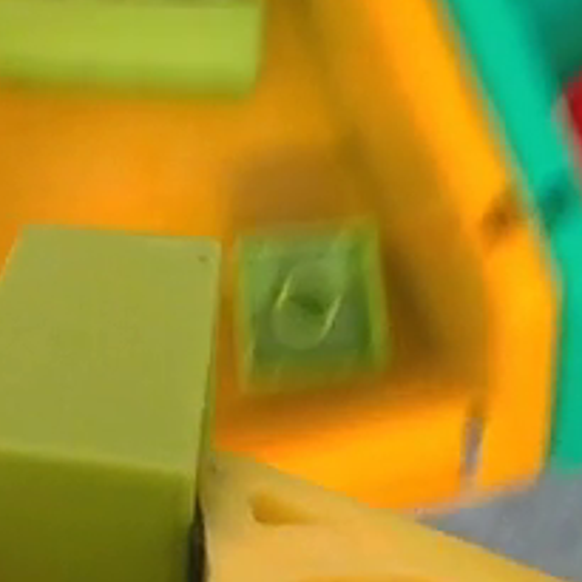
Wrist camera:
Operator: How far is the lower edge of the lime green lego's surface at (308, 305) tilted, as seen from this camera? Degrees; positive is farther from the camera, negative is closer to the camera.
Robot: 9
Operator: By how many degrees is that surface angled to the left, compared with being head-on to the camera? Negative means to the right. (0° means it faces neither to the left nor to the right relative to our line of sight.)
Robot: -8
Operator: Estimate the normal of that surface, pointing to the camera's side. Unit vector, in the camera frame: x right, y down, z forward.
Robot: (0.13, 0.14, -0.98)
